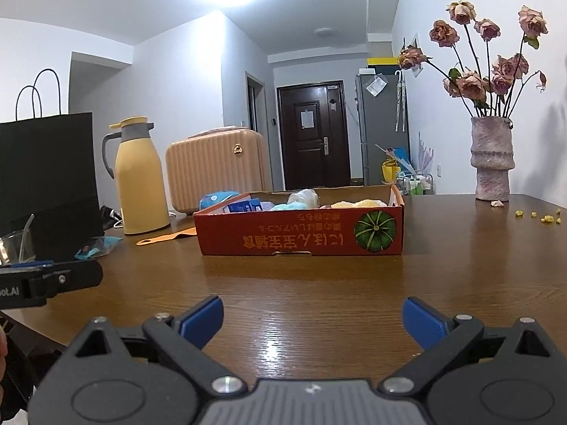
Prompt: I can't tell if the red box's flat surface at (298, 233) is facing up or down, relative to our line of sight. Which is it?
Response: Down

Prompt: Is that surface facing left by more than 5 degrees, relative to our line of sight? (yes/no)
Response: Yes

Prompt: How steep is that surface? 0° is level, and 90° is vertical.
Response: 88 degrees

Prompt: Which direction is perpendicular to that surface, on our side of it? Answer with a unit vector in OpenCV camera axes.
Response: x=-0.30, y=0.27, z=-0.92

